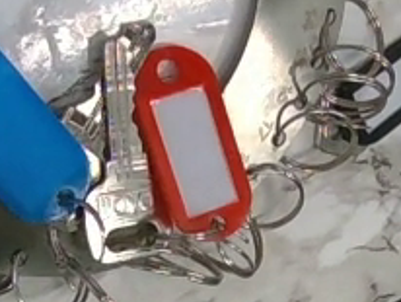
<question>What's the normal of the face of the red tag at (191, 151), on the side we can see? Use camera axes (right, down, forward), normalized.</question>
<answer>[0.30, -0.07, -0.95]</answer>
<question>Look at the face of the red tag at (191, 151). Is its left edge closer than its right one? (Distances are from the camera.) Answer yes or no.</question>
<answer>yes</answer>
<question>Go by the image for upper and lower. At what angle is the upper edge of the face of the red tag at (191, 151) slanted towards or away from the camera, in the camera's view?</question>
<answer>away from the camera by 4°</answer>
